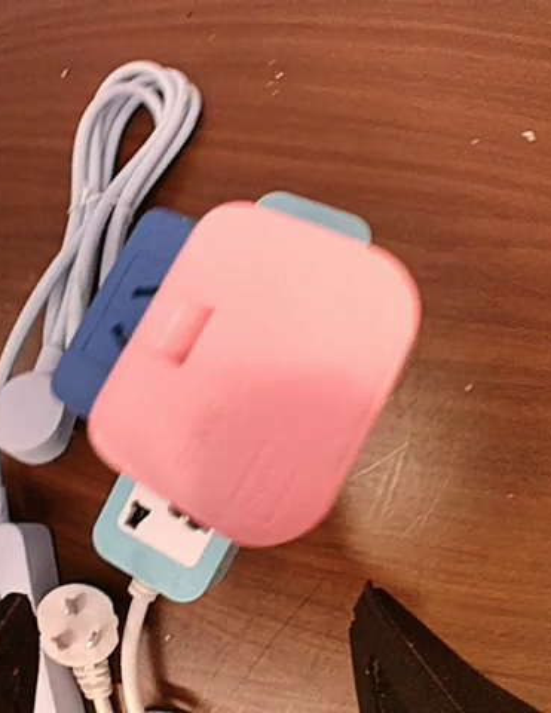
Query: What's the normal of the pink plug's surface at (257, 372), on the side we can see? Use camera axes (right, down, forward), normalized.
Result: x=-0.17, y=-0.27, z=-0.95
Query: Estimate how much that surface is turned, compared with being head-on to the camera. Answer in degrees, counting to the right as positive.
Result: -12
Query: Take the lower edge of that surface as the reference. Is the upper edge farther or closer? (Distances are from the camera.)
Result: farther
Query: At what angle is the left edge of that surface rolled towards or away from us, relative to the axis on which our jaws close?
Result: away by 18 degrees
